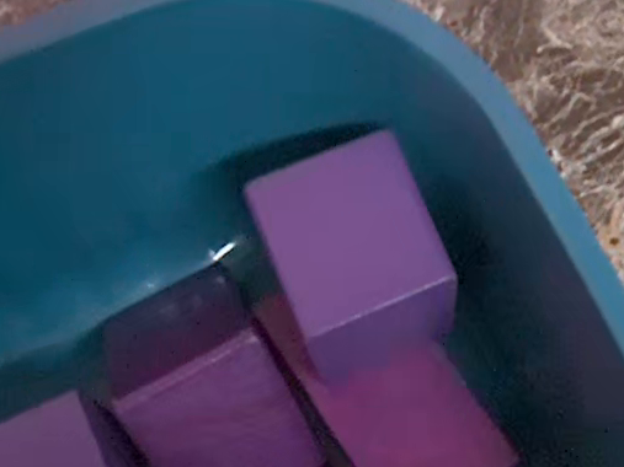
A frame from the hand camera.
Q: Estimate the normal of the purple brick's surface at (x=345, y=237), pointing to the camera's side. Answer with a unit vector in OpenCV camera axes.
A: x=-0.15, y=-0.46, z=-0.87
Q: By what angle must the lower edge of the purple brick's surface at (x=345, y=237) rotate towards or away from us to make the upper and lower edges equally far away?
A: turn it 28 degrees away from us
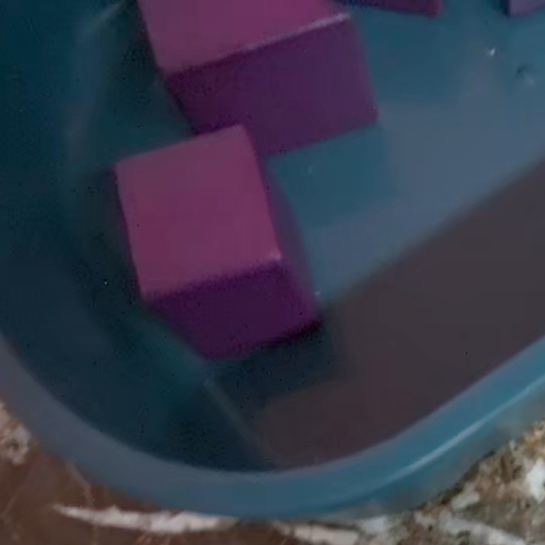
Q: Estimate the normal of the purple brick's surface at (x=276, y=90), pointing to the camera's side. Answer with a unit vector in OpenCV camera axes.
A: x=0.18, y=0.79, z=-0.59
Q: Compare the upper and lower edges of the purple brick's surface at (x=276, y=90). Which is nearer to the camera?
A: the upper edge
